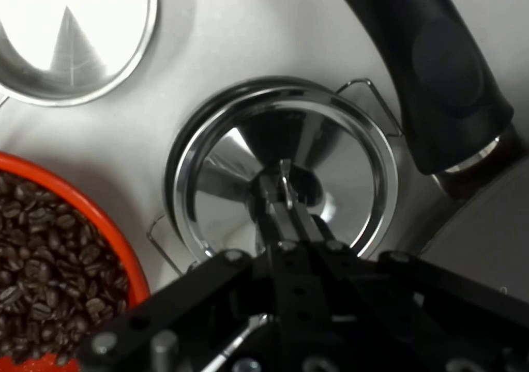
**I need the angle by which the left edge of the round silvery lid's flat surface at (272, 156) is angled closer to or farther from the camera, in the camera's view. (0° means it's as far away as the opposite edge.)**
10° closer

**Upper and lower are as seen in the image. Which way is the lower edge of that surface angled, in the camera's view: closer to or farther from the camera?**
farther

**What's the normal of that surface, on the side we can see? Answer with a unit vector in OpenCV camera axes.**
[0.15, 0.30, -0.94]

